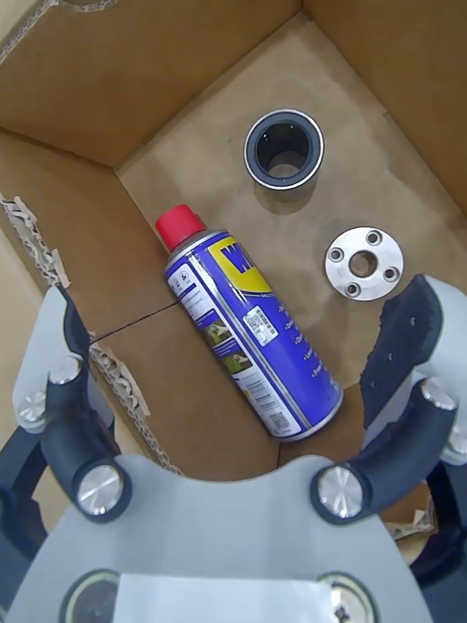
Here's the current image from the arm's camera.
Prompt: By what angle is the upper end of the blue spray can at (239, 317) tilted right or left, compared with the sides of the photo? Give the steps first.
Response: Ends: upper (165, 213); lower (319, 429)
Result: 36 deg left

